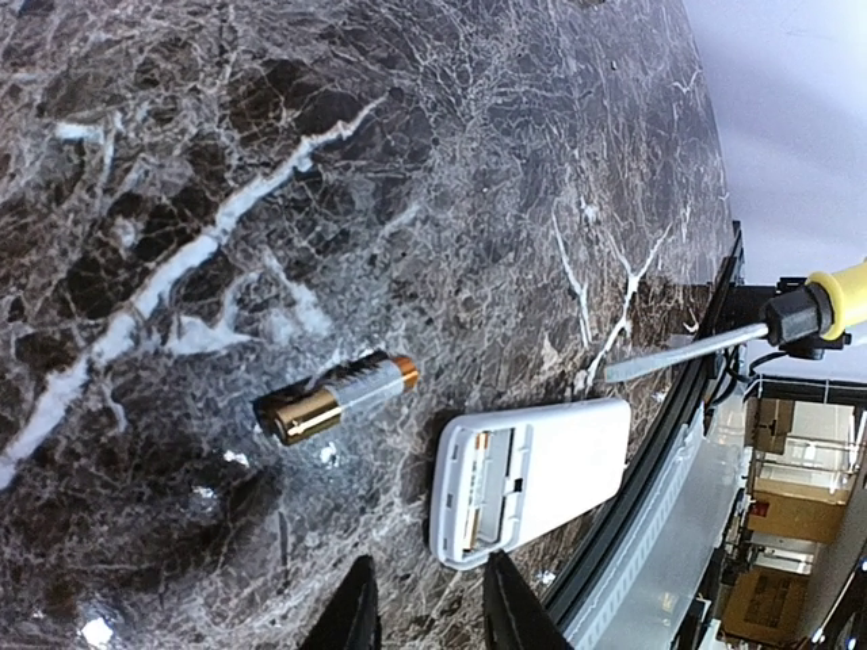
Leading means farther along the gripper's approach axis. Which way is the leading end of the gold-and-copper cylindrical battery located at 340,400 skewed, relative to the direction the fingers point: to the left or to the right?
right
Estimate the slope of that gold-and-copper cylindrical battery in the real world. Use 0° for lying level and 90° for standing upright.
1°
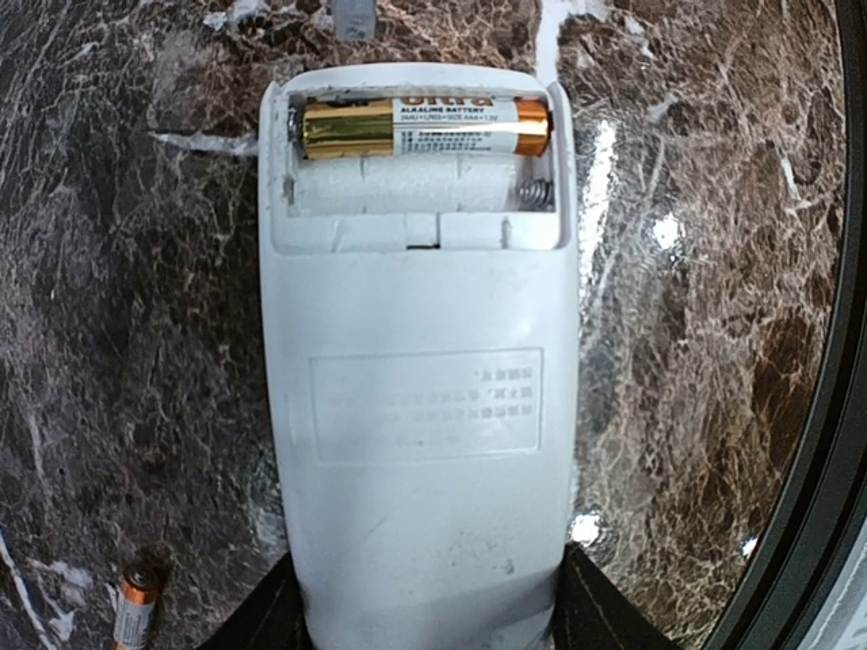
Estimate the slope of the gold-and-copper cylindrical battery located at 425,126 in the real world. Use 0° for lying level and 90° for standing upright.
0°
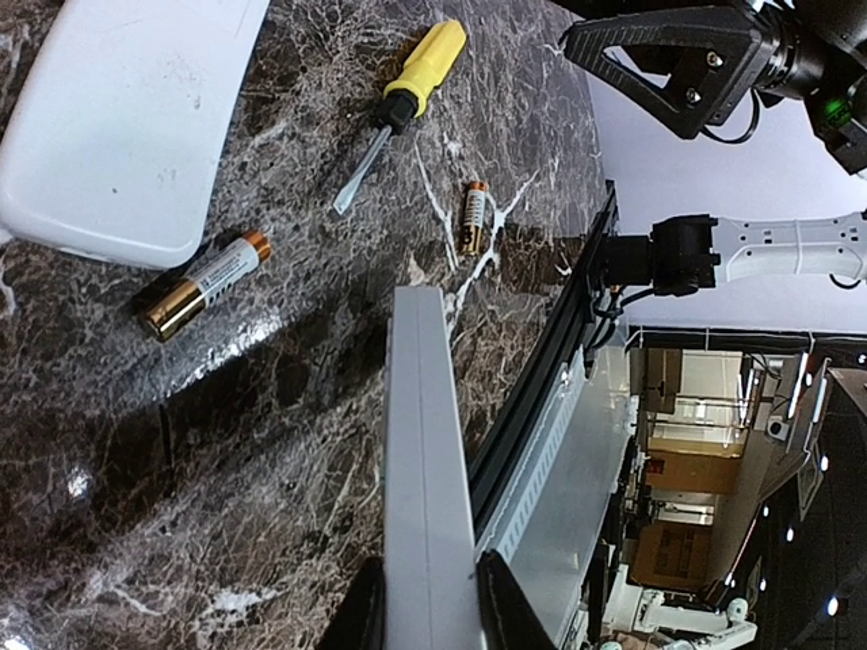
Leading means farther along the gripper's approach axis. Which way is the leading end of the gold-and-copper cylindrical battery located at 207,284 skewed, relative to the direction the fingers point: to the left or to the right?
right
